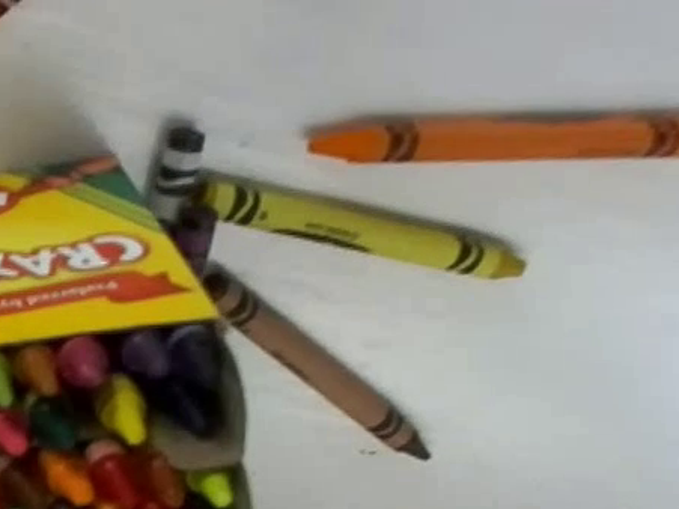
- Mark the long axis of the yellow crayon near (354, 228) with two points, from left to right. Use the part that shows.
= (200, 192) and (526, 267)
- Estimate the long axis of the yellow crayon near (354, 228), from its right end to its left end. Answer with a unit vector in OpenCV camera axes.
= (-0.82, -0.25, -0.52)
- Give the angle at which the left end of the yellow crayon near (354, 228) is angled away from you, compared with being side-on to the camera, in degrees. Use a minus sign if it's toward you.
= -32
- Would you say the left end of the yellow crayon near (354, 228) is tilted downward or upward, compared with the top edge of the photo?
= up
